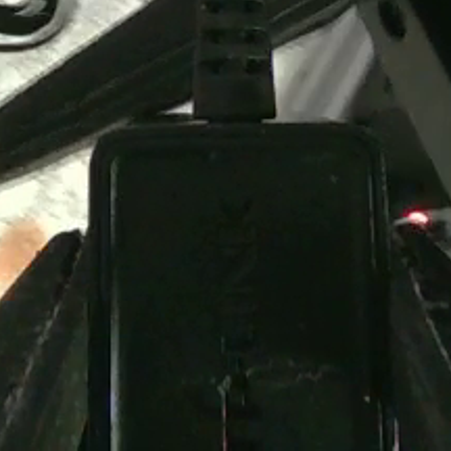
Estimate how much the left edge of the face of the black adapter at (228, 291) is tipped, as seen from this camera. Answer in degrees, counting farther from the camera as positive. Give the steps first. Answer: Normal (right, down, forward): (0.01, 0.07, -1.00)
Result: -1
